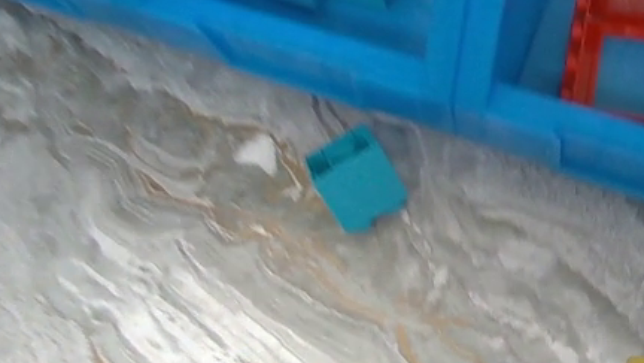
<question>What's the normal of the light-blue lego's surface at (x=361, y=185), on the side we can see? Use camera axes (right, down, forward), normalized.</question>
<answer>(0.08, 0.40, -0.91)</answer>
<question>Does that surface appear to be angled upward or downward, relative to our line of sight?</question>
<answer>Down.</answer>
